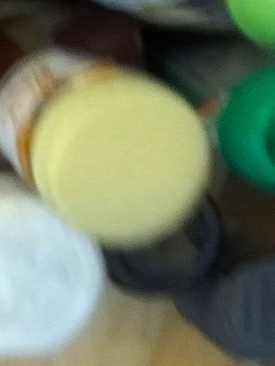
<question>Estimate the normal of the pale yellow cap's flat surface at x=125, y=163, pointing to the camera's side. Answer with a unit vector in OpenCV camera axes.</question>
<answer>[0.30, 0.34, -0.89]</answer>
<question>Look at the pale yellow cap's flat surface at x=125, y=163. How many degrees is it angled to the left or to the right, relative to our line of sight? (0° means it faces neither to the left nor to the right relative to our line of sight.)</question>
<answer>18 degrees right</answer>
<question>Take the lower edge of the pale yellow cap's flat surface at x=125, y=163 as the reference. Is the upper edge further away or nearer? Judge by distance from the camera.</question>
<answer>Nearer</answer>
